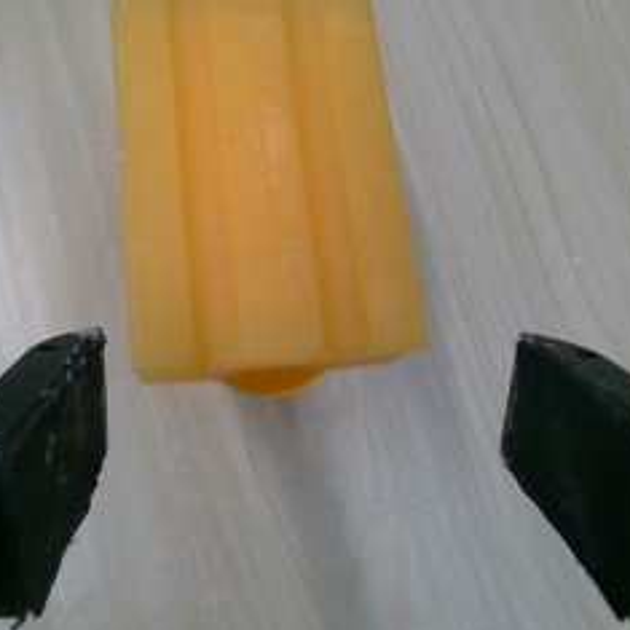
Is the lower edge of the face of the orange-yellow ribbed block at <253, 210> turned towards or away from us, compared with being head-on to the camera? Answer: towards
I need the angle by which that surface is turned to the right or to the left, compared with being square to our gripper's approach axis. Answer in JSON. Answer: {"direction": "right", "degrees": 5}
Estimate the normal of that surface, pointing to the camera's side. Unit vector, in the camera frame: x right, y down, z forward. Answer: [0.19, -0.22, -0.96]
